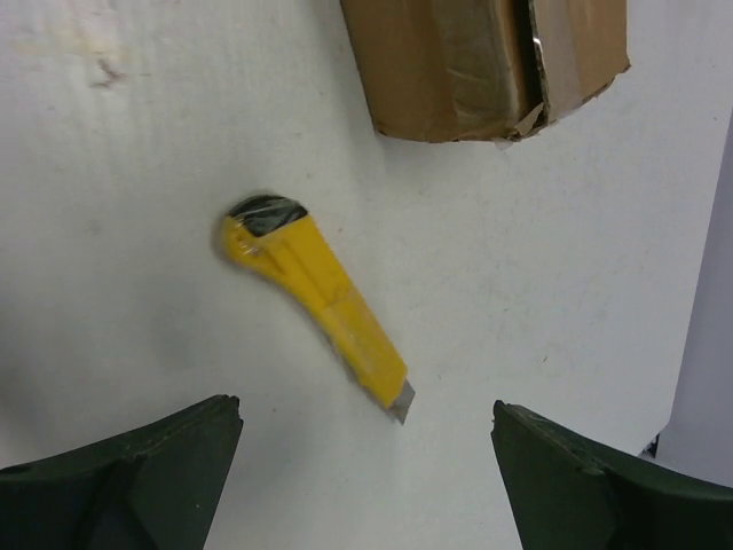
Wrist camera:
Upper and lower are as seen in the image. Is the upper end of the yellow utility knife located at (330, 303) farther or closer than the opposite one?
Closer
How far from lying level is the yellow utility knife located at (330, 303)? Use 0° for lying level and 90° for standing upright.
1 deg
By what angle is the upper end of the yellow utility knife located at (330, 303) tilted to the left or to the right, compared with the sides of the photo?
Left by 38 deg
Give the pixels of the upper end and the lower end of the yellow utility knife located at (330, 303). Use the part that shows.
(246, 196) and (415, 410)
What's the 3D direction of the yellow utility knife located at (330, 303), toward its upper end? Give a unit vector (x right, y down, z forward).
[-0.44, -0.65, -0.62]
